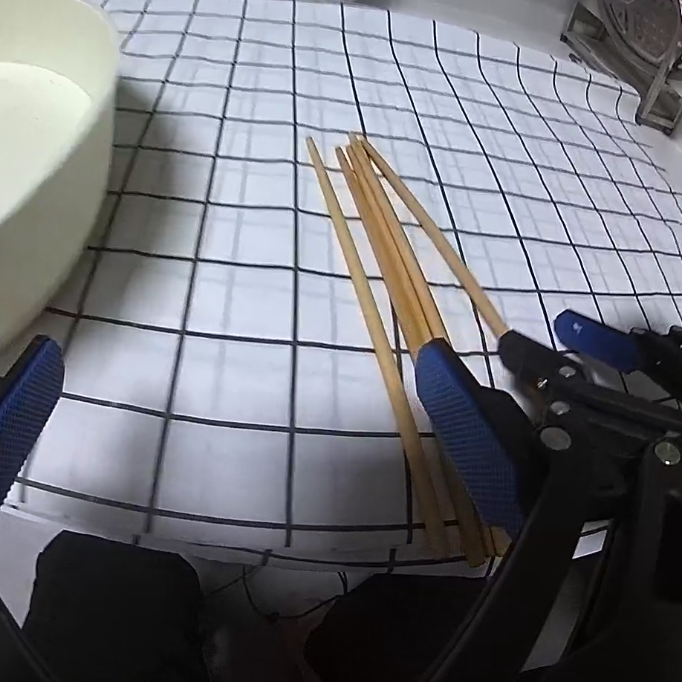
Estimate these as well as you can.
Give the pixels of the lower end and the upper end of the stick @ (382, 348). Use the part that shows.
(441, 557) and (307, 139)
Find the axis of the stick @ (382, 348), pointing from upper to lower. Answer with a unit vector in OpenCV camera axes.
(0.25, 0.88, -0.40)
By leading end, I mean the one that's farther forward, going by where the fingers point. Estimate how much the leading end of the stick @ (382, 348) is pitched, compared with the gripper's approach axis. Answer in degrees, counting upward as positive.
32
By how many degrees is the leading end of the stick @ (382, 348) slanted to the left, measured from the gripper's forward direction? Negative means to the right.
9
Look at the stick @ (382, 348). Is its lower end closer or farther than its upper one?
Closer
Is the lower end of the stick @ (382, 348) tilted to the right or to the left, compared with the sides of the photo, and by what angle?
Right by 18°
